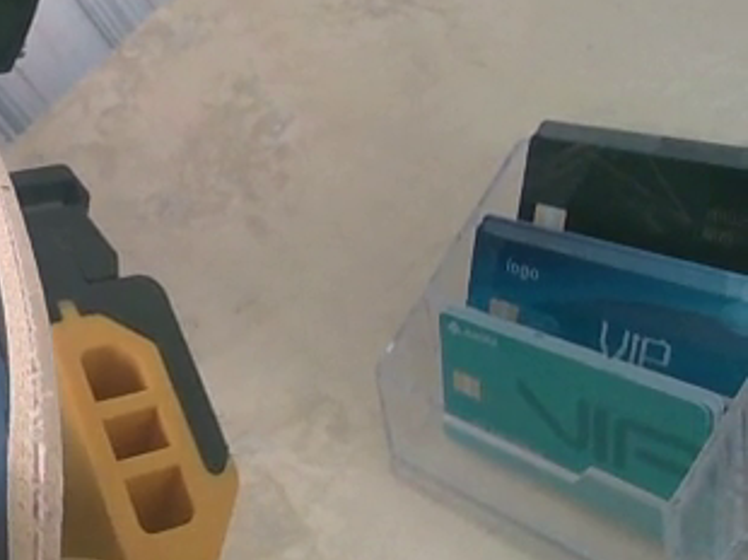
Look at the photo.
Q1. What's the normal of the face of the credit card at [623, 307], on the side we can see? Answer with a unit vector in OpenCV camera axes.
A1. [-0.67, 0.09, -0.74]

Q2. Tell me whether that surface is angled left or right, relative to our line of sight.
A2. left

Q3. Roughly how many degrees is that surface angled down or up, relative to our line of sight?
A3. down by 7 degrees

